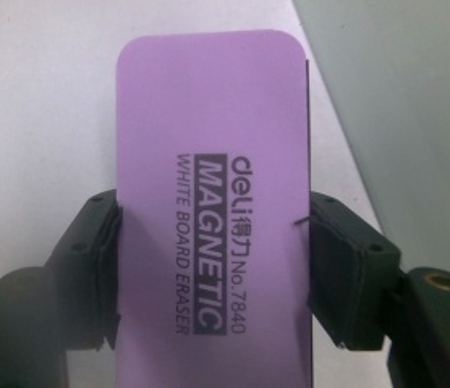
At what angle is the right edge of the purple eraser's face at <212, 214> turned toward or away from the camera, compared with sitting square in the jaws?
toward by 6°
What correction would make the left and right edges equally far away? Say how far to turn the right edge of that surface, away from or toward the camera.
0°
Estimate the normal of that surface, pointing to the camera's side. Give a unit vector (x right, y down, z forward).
[0.04, -0.03, -1.00]
